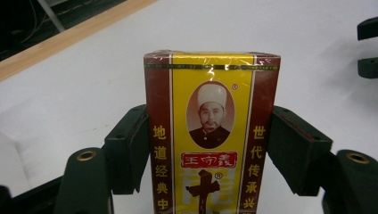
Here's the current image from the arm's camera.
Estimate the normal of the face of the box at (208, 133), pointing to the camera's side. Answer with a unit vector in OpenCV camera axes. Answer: x=0.02, y=0.27, z=-0.96
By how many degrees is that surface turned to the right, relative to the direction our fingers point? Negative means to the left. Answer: 1
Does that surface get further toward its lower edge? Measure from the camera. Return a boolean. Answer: True
